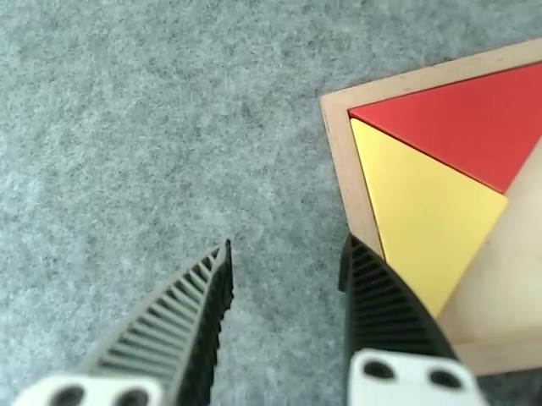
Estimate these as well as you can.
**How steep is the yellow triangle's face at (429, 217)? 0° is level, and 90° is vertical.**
3°

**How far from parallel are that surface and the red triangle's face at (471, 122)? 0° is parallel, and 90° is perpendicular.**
3°

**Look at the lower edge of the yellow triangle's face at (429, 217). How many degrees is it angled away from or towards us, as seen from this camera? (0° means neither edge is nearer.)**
10° towards us

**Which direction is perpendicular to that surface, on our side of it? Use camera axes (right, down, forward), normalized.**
[-0.24, -0.21, -0.95]

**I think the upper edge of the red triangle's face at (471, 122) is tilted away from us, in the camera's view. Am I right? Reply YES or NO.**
YES

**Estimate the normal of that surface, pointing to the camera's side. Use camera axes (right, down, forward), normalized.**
[-0.20, -0.24, -0.95]

